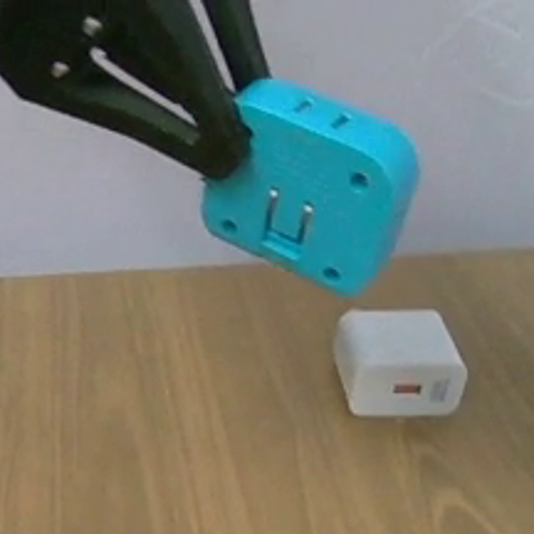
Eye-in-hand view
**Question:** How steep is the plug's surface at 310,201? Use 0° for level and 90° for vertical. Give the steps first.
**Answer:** Normal (right, down, forward): x=-0.48, y=0.45, z=-0.75
Up: x=0.08, y=-0.90, z=-0.44
Result: 83°

